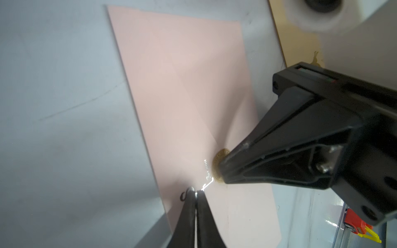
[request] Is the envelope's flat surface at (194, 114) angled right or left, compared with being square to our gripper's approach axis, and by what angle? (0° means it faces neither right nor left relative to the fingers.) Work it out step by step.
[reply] Normal (right, down, forward): (0.54, 0.01, -0.84)
Fingers: (-0.01, -0.47, 0.88)
Result: 35° right
